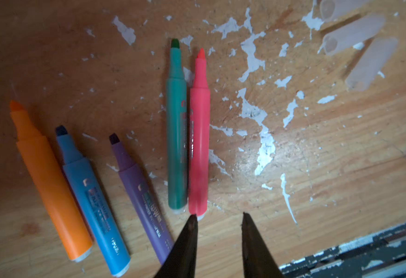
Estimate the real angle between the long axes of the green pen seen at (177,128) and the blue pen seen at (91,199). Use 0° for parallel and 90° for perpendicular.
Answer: 18°
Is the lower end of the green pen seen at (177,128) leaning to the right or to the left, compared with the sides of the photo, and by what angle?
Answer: right by 1°
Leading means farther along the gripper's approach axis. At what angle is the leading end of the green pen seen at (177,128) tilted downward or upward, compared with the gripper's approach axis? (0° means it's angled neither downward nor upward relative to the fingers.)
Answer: up by 73°
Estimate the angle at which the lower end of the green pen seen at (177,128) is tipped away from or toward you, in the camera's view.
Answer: away by 10°
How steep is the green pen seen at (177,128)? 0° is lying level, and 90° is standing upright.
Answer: 0°
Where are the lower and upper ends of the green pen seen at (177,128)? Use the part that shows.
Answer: (178,213) and (175,38)
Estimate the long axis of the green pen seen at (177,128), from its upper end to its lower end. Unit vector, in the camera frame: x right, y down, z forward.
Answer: [-0.01, 0.98, 0.20]
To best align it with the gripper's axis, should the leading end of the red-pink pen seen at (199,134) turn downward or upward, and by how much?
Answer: turn it down by 72°
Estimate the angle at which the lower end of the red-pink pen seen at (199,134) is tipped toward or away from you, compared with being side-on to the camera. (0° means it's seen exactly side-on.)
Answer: away by 12°
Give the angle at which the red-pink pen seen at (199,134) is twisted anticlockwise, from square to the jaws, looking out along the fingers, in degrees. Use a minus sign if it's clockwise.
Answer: -2
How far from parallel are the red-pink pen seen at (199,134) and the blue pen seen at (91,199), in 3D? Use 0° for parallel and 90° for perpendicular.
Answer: 19°
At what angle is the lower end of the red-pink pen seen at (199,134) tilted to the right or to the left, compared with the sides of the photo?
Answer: left by 1°
